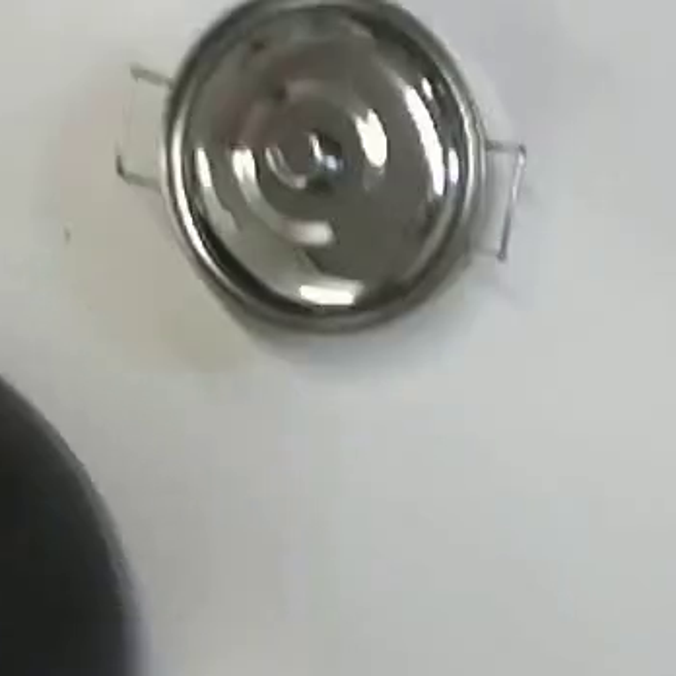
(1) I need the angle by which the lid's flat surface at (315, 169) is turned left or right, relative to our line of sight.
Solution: Left by 19°.
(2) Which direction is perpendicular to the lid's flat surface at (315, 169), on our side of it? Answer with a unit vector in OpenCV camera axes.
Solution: [-0.31, -0.01, -0.95]
